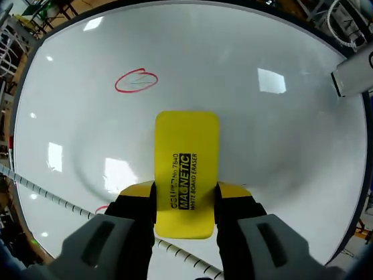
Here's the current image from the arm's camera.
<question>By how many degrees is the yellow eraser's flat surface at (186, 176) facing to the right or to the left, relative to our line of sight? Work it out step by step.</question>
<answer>Normal (right, down, forward): [-0.01, -0.03, -1.00]
Result: left by 1 degree</answer>
